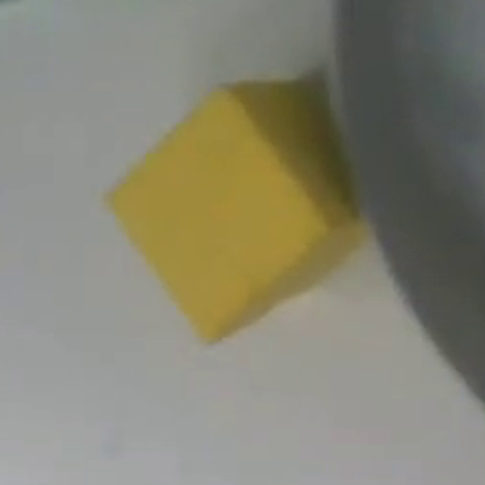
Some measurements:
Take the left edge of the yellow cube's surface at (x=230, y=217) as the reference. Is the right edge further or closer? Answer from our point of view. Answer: closer
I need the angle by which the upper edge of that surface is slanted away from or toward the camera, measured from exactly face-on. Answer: 5° toward
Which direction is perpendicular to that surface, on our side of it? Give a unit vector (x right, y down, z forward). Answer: [-0.41, 0.10, -0.91]
